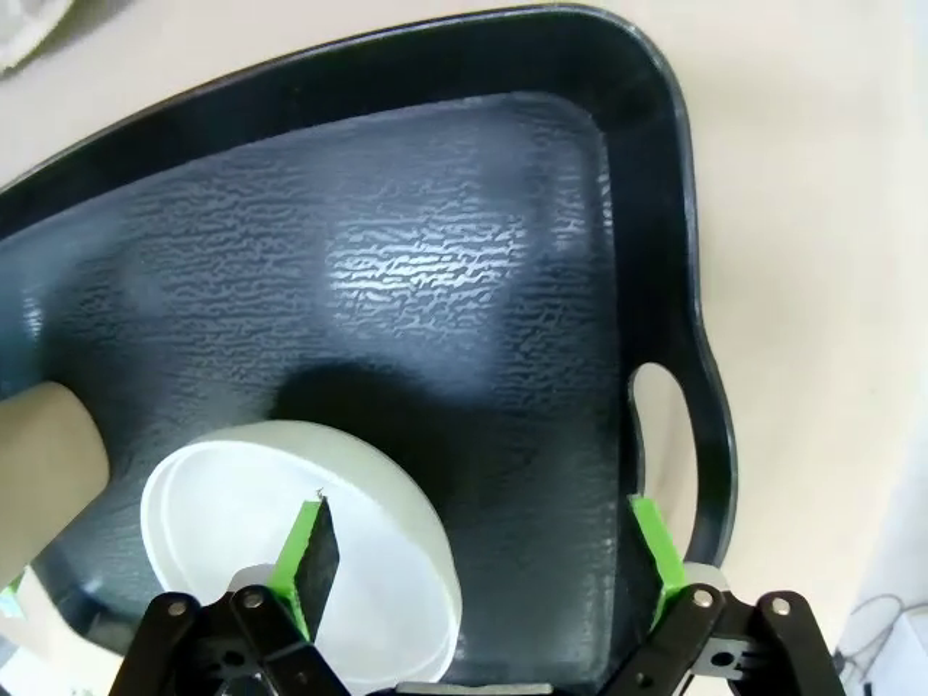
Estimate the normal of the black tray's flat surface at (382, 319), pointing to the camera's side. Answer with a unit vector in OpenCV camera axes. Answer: x=-0.17, y=0.31, z=-0.93
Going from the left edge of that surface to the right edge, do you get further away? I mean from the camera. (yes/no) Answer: No.
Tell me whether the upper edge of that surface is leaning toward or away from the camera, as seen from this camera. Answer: Toward the camera.
